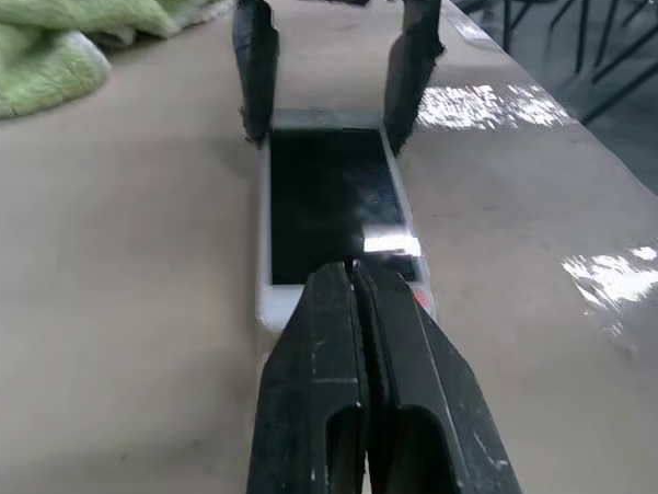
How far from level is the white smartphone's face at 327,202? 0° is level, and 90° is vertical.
5°.
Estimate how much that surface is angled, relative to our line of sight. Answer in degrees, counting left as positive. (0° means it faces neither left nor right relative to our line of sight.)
-5
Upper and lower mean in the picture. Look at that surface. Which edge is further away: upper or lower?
The upper edge.
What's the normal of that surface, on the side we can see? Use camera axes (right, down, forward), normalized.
(0.07, -0.63, -0.78)
